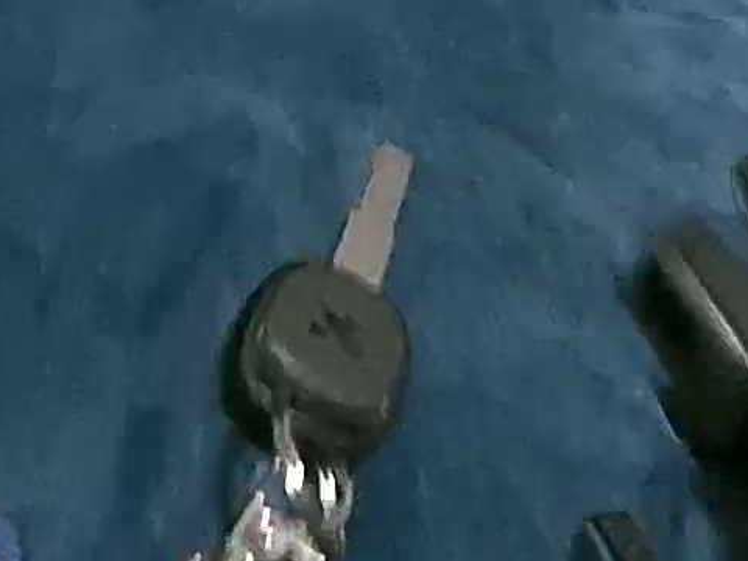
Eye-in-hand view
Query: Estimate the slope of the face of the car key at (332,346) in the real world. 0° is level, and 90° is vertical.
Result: 3°
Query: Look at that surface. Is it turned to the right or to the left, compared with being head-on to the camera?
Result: right
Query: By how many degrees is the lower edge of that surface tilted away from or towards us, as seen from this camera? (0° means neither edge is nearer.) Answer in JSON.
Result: {"direction": "towards", "degrees": 35}
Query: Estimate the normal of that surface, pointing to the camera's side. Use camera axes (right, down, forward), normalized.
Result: (0.41, -0.58, -0.70)
